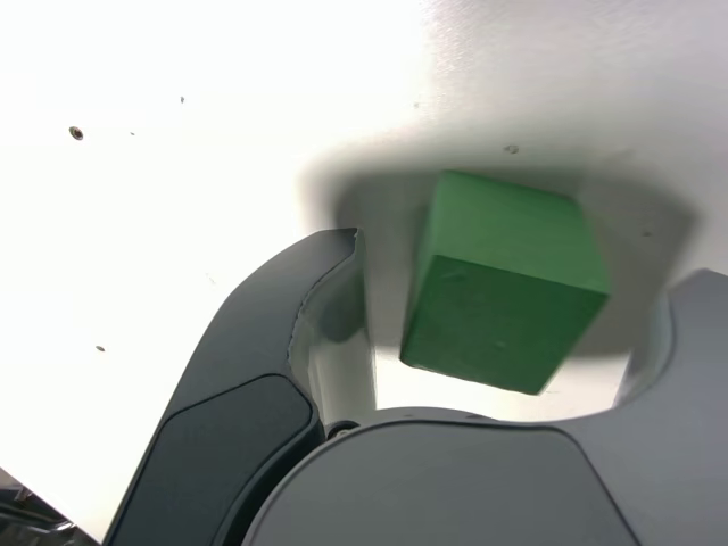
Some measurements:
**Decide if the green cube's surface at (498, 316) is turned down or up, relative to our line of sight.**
down

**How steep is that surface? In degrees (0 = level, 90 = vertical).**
3 deg

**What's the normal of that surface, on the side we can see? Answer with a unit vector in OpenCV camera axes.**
[-0.20, 0.60, -0.77]

